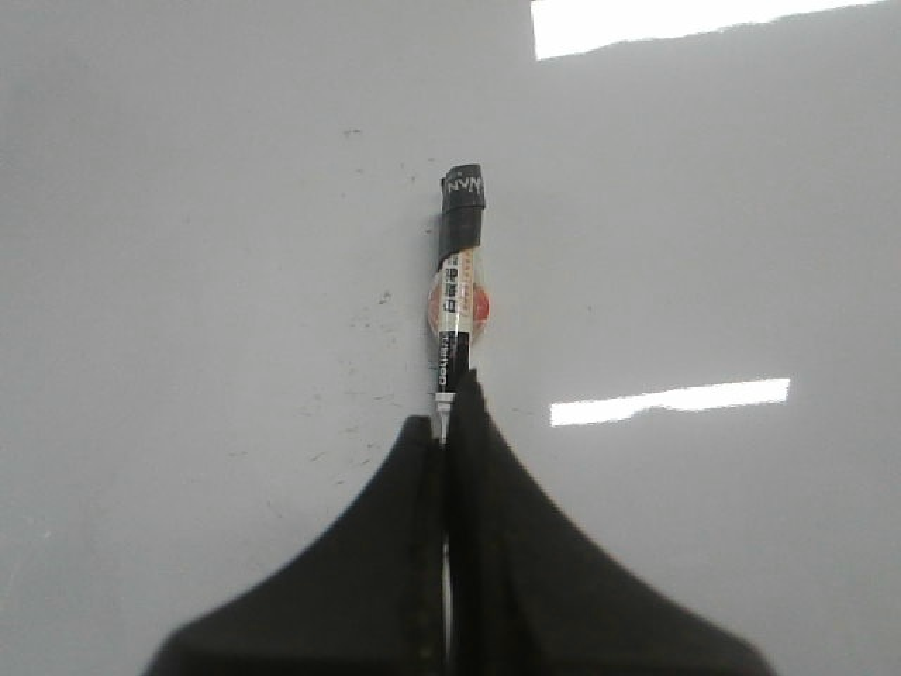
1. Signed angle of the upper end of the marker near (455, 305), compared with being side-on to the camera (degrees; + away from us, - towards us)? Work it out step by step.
Ends: upper (465, 164); lower (444, 445)
Axis, lower to upper (right, down, forward): [0.07, -0.99, 0.11]
Result: 10
